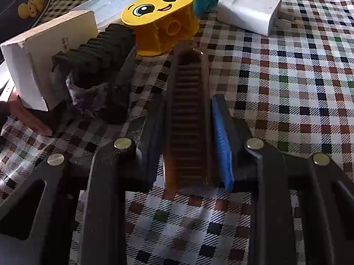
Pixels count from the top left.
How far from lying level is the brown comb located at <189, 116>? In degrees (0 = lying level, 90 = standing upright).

3°

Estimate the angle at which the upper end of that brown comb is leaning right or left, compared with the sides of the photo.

0°

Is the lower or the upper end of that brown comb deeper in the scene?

the upper end

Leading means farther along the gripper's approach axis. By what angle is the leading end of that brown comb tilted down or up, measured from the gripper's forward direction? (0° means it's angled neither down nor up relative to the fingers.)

30° up

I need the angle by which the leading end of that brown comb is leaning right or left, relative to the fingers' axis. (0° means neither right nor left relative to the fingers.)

1° right

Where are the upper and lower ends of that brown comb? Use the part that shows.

<189, 41> and <188, 191>

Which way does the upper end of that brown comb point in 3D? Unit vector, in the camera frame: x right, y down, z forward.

(0.03, -0.92, 0.38)

